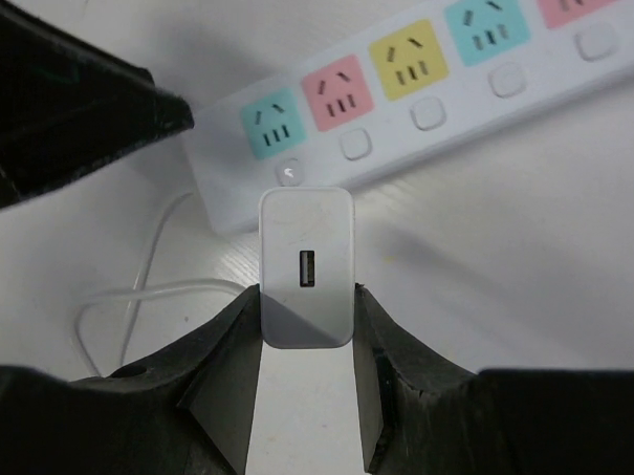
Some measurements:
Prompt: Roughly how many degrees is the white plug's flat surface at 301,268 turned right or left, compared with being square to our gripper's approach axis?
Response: 3° right

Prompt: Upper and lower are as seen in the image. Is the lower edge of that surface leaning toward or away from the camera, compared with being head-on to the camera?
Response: away

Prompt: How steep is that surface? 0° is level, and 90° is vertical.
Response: 18°

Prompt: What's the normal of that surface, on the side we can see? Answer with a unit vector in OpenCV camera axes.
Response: [0.02, 0.10, -0.99]

